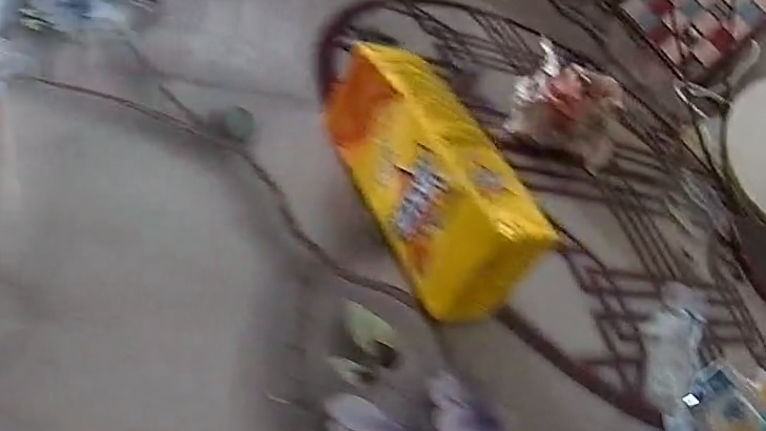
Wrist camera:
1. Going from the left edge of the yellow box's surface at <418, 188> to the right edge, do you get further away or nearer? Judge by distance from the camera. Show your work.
Normal (right, down, forward): [-0.81, -0.01, -0.59]
Result: nearer
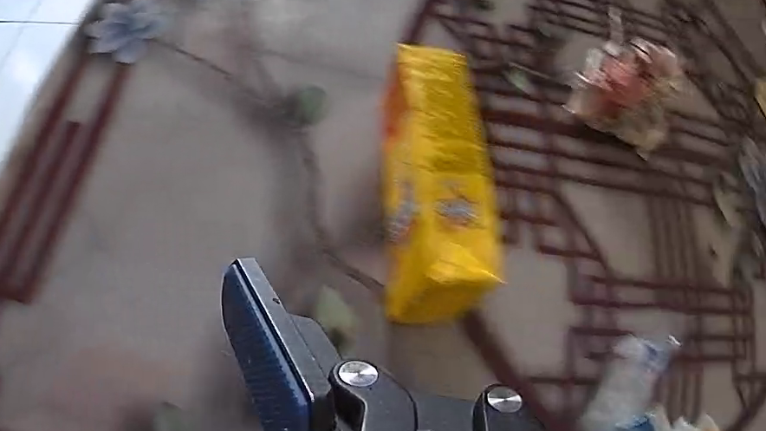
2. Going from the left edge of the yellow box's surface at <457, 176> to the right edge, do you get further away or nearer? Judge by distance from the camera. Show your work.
Normal (right, down, forward): [0.26, -0.44, -0.86]
Result: further away
